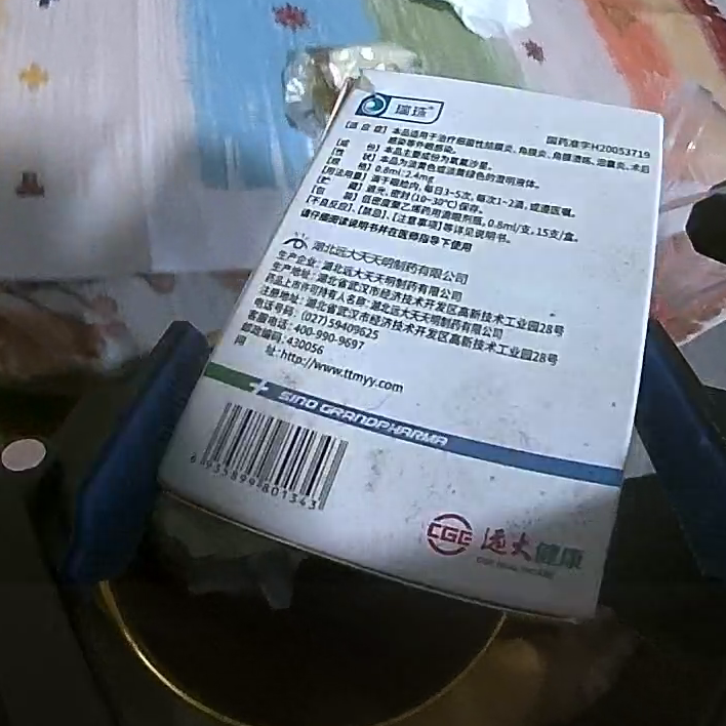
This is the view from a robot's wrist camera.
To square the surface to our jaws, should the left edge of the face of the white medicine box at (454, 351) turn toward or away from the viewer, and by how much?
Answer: turn it toward the viewer by 5 degrees
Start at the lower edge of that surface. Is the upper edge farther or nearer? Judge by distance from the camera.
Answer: farther
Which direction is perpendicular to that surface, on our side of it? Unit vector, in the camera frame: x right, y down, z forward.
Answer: [-0.13, -0.39, -0.91]
